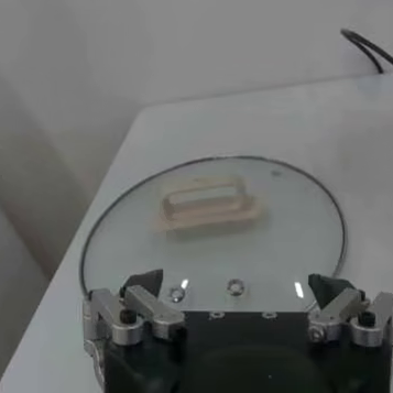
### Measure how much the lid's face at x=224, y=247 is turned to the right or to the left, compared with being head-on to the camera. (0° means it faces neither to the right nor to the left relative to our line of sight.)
To the left by 11°.

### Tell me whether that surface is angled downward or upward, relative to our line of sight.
Upward.

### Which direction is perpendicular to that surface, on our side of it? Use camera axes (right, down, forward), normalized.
(-0.18, -0.78, -0.60)

